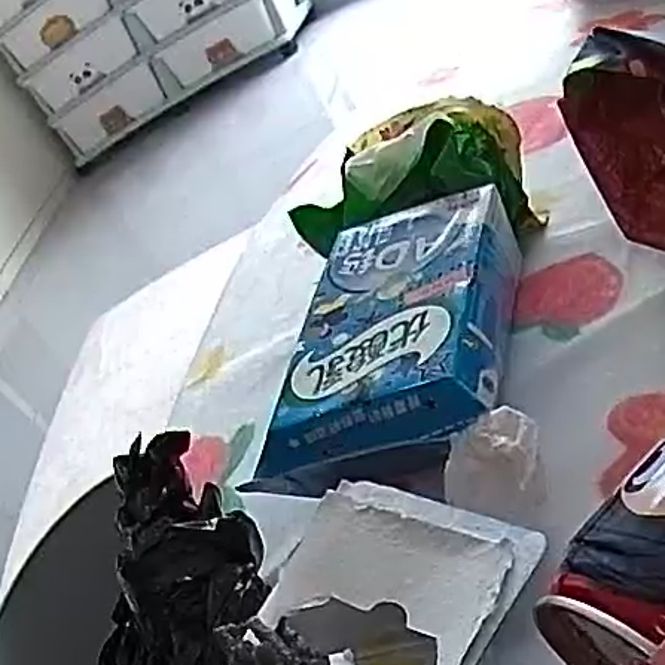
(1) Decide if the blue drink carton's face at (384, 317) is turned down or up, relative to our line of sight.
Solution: Up
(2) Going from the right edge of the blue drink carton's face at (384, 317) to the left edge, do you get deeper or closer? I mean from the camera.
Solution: Deeper
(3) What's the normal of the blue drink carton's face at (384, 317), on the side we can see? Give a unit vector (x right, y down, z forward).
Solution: x=-0.48, y=-0.69, z=-0.54
